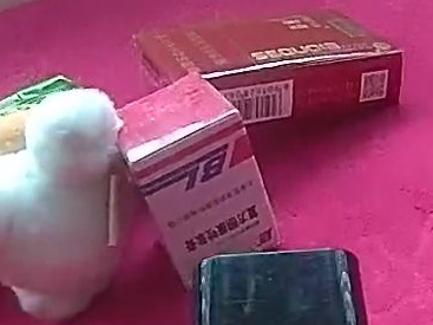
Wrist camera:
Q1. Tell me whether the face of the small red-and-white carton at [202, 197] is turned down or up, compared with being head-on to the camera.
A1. down

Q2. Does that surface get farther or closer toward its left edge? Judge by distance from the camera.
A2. closer

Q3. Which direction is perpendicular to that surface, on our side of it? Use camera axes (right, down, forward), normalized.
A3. x=0.38, y=0.42, z=-0.82

